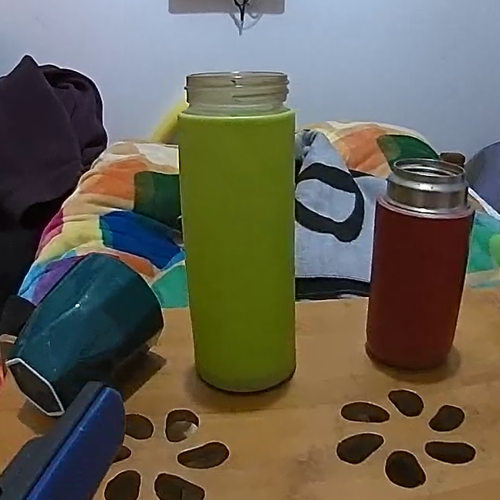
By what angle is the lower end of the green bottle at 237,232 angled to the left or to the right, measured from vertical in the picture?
to the right by 1 deg

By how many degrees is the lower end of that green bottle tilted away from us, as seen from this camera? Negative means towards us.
24

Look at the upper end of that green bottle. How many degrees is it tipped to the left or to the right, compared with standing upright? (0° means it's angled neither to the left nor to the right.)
to the right by 1 deg

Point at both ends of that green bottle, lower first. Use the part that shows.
243,392 and 238,72

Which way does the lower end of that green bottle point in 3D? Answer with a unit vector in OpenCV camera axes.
x=0.01, y=0.92, z=0.40

